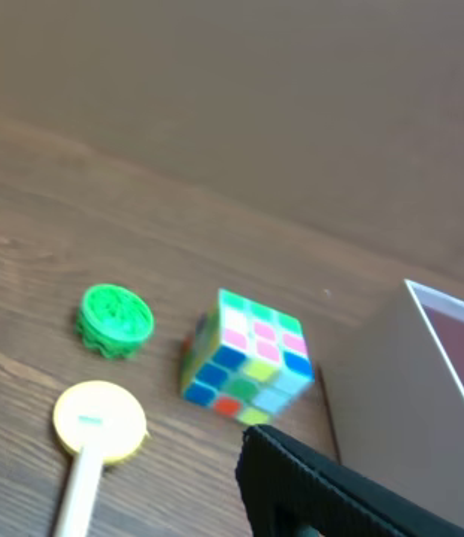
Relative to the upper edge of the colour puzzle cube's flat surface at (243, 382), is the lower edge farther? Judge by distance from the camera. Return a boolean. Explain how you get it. Normal (right, down, forward): (0.02, 0.56, -0.83)
Result: true
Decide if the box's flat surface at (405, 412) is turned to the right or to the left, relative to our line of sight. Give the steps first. Normal (right, down, forward): (-0.89, -0.38, -0.25)
Result: left
